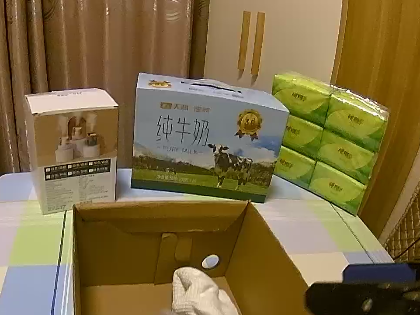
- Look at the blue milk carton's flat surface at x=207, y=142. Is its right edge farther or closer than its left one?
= farther
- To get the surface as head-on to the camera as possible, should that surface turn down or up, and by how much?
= turn it up by 21°
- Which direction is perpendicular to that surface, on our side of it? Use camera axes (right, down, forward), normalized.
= [0.15, 0.40, -0.91]
